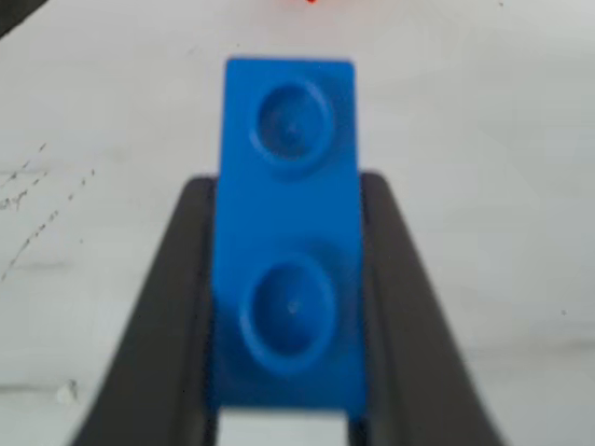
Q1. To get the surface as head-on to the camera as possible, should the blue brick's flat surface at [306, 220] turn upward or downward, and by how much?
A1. turn it 2 degrees up

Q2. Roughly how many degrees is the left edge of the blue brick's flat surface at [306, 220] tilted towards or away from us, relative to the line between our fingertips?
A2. 3 degrees away

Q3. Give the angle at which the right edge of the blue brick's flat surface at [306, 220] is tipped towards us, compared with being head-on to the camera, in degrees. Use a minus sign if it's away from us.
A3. 1

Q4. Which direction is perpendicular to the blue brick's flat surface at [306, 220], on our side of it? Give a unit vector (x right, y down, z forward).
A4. x=-0.03, y=0.03, z=-1.00

